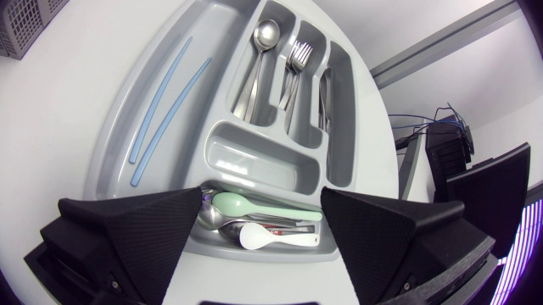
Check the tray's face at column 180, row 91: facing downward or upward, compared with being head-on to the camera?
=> Upward.
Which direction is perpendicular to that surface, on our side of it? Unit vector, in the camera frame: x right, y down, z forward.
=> [0.48, -0.25, -0.84]
